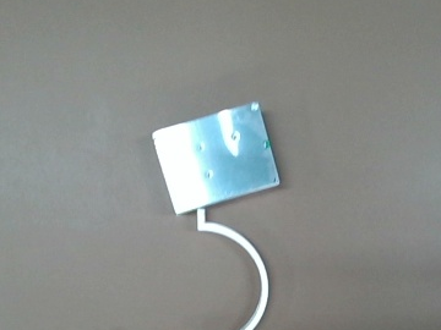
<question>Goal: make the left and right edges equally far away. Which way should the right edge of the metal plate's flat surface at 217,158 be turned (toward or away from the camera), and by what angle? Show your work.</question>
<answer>Normal (right, down, forward): (-0.04, -0.09, -1.00)
Result: turn it 2° away from the camera</answer>
